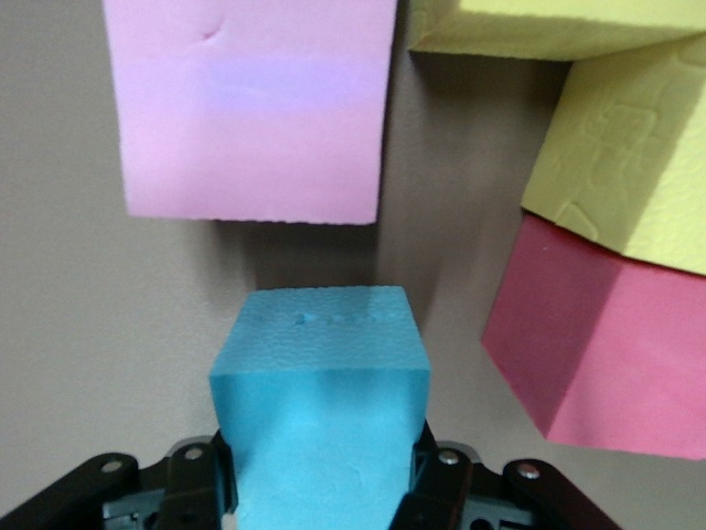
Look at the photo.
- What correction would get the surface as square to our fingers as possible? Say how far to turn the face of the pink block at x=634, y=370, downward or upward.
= Turn it 15° up
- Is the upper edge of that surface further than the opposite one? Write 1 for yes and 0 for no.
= 0
